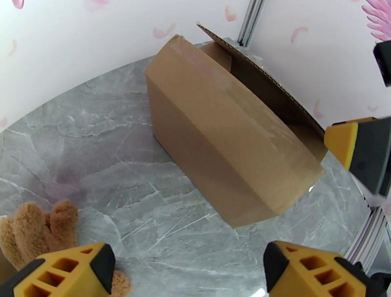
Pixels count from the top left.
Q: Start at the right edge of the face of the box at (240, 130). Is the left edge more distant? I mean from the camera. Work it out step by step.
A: Normal (right, down, forward): (-0.45, 0.09, -0.89)
Result: yes
